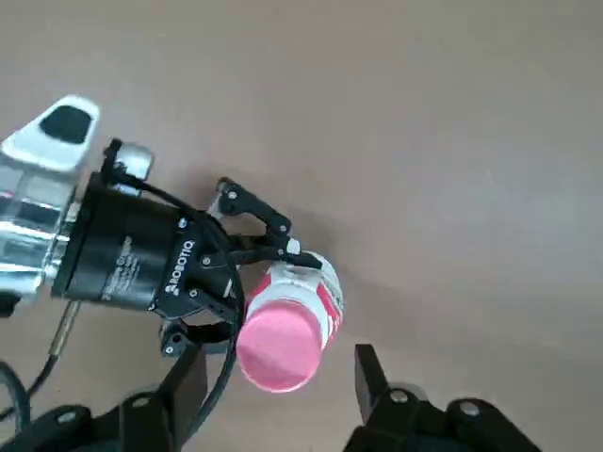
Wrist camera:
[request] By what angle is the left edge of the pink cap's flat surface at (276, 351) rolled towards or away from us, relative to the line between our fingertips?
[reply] 3 degrees towards.
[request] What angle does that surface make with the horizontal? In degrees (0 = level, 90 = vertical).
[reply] 9 degrees.
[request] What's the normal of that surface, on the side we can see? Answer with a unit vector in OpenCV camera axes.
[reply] (0.03, -0.09, -1.00)
